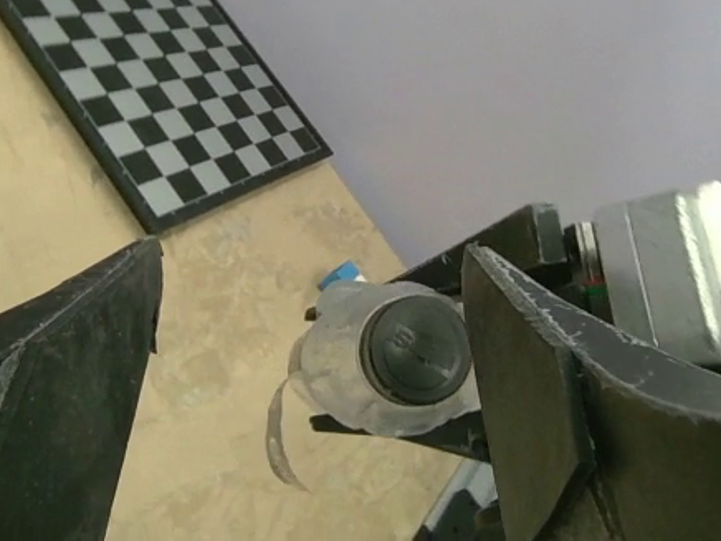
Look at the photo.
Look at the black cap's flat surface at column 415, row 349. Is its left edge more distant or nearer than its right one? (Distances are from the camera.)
nearer
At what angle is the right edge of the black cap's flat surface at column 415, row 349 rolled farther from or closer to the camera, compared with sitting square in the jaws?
2 deg farther from the camera
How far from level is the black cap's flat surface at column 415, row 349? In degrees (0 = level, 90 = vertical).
44 deg
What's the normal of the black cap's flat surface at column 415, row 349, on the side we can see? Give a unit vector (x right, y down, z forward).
[0.07, -0.12, -0.99]
